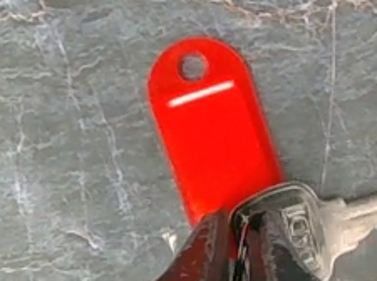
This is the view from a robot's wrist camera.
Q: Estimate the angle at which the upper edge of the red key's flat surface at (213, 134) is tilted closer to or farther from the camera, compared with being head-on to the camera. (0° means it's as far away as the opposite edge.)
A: 1 degree farther
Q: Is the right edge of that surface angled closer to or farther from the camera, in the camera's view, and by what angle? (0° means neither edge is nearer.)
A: 3 degrees closer
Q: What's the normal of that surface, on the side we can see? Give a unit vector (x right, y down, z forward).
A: x=-0.08, y=-0.01, z=-1.00
